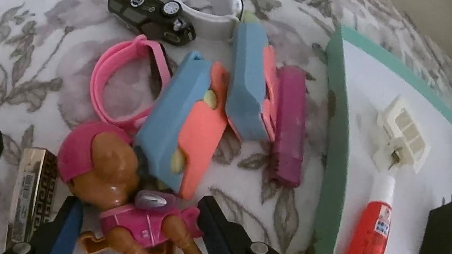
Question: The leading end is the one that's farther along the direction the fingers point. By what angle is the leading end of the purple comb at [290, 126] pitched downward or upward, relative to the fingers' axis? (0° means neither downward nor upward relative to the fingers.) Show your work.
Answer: Ends: upper [290, 65]; lower [285, 186]
Axis, lower to upper (right, down, forward): (0.17, -0.86, 0.47)
Fingers: (-0.34, -0.22, 0.91)
Result: Upward by 53 deg.

